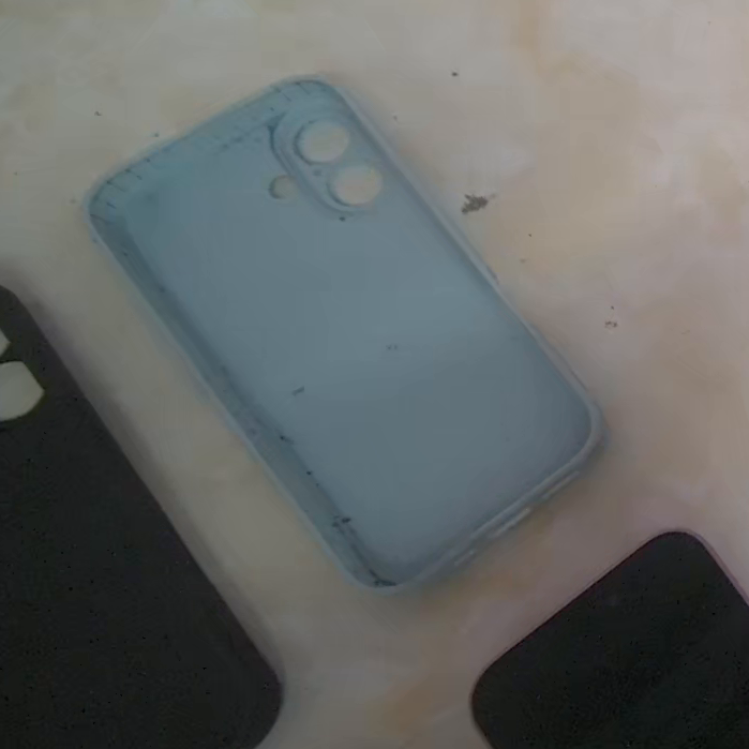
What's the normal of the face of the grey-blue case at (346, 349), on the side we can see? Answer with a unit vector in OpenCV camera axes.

[-0.45, -0.31, -0.84]

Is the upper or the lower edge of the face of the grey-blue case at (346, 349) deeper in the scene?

upper

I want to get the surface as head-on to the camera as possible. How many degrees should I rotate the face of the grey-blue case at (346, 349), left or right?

turn it right by 29°

